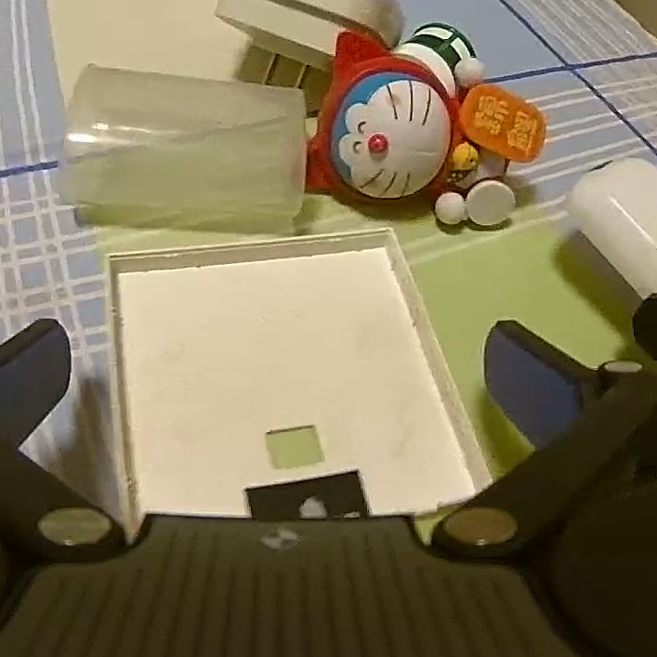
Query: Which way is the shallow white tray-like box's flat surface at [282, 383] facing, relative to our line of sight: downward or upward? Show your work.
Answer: Normal (right, down, forward): (0.14, -0.55, -0.82)
Result: upward
